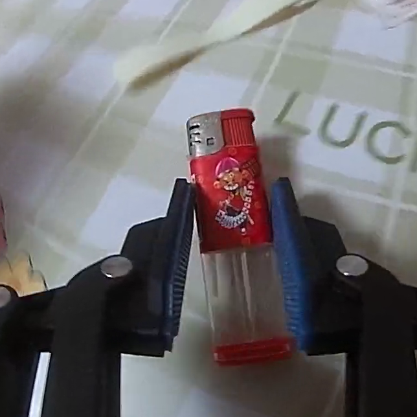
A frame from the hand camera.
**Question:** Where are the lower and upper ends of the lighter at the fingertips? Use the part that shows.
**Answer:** x=253, y=362 and x=219, y=111

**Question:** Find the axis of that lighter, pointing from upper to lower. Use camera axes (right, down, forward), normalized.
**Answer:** [0.12, 0.99, -0.07]

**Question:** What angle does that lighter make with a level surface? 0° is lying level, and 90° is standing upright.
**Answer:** 21 degrees

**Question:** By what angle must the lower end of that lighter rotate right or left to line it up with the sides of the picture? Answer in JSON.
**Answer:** {"turn": "left", "degrees": 8}

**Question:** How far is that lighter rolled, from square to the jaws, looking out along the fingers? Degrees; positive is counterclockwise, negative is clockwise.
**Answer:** 9

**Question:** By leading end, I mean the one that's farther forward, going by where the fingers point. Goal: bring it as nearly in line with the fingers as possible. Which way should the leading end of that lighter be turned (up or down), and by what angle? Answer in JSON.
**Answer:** {"turn": "down", "degrees": 55}

